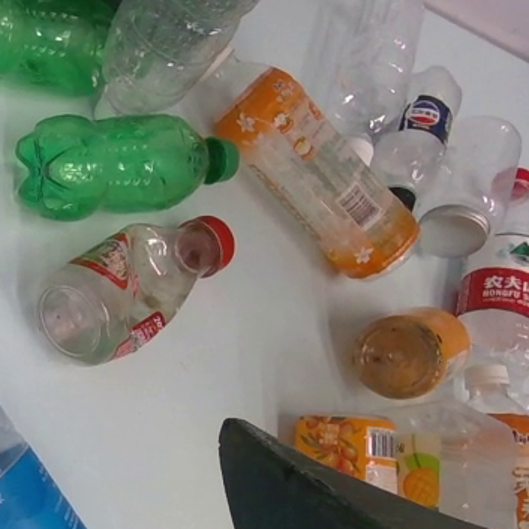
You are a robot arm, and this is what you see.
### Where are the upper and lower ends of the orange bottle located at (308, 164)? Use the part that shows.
(220, 64) and (396, 265)

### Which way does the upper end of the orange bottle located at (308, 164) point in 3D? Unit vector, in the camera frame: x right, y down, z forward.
x=-0.64, y=-0.71, z=-0.29

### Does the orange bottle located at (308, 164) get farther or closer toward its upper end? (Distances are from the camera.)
Closer.

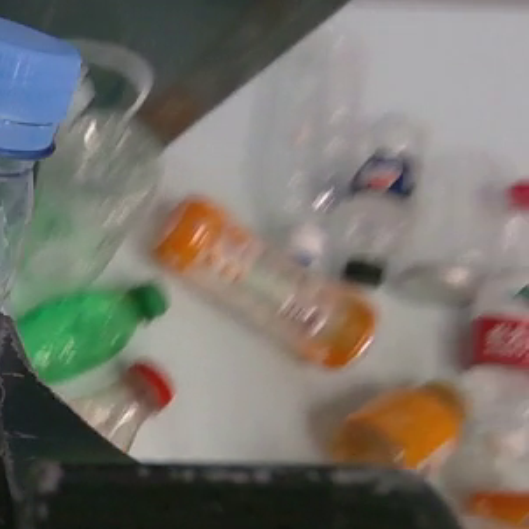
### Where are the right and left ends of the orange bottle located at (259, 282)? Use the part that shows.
(362, 352) and (167, 218)

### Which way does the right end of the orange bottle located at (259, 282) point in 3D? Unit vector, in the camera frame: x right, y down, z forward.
x=0.76, y=0.56, z=0.32

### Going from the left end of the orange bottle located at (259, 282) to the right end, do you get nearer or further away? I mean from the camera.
Further away.

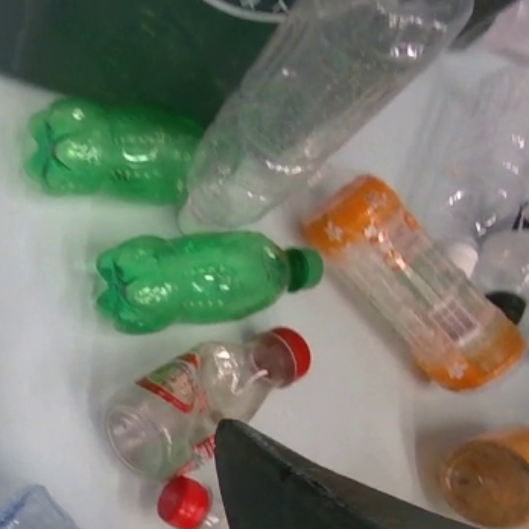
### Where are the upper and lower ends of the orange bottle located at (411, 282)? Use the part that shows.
(336, 192) and (492, 379)

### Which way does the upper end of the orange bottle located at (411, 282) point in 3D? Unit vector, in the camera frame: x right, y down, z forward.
x=-0.63, y=-0.76, z=-0.17

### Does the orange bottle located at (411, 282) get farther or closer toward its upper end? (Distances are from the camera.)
Closer.

